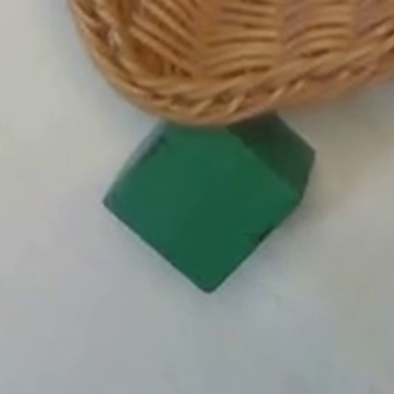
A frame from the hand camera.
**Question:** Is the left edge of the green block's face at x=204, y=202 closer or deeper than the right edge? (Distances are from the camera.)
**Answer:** Deeper

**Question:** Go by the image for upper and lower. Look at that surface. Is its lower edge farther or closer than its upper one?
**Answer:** Farther

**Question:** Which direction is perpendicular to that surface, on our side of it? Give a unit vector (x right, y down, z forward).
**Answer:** [-0.16, 0.34, -0.92]

